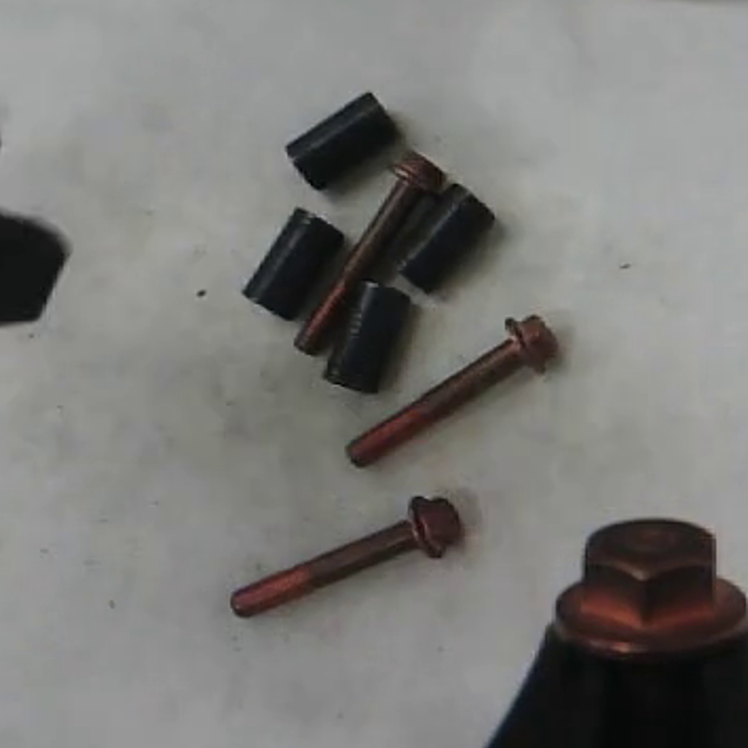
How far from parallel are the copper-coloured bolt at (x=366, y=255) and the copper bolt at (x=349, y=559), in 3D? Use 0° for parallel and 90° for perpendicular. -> 34 deg
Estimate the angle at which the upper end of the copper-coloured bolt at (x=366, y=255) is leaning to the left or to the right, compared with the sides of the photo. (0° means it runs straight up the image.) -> Right by 34 deg
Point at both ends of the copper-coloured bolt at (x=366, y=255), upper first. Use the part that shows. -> (x=429, y=161) and (x=302, y=350)
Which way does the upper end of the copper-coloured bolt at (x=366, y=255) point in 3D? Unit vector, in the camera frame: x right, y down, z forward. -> (0.54, -0.83, -0.12)
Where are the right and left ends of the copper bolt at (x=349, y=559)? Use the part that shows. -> (x=457, y=513) and (x=232, y=609)
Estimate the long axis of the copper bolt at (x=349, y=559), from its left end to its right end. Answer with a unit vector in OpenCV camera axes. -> (0.85, -0.40, -0.34)
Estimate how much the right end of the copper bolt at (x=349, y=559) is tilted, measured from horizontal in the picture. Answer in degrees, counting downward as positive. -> -23
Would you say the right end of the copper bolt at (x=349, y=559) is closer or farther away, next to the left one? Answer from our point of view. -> Closer
